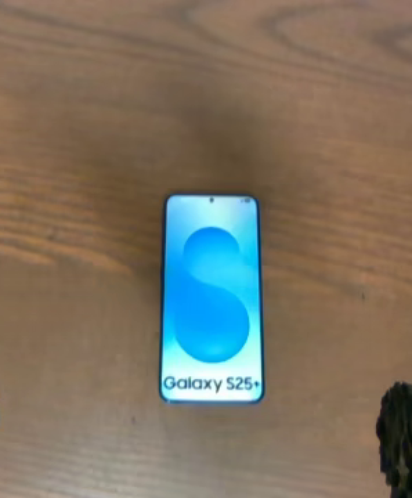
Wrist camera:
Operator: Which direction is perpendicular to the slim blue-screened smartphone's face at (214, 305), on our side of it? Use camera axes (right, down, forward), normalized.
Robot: [0.06, -0.27, -0.96]
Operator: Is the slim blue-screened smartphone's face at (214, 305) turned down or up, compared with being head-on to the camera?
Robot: up
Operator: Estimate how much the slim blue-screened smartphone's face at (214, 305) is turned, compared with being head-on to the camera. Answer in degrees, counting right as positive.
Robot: 5
